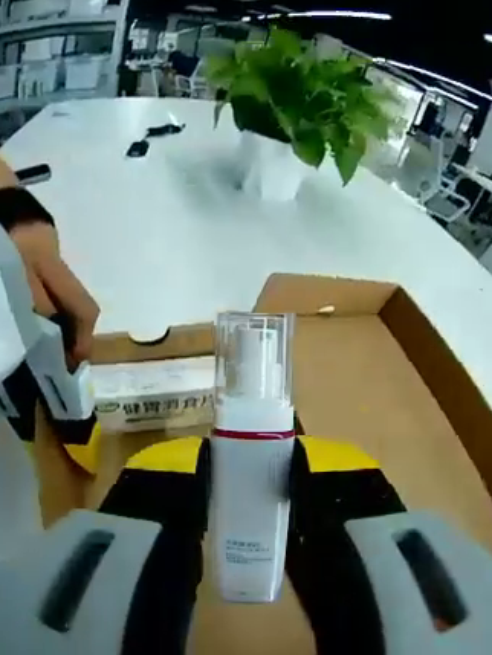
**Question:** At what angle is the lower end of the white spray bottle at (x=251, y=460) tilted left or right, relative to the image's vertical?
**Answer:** 1 deg left

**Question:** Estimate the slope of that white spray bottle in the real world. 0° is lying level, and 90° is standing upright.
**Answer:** 36 deg

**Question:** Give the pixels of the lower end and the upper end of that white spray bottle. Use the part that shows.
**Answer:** (x=249, y=602) and (x=252, y=313)

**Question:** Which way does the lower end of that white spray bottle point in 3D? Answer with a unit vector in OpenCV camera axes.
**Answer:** x=0.00, y=1.00, z=-0.09

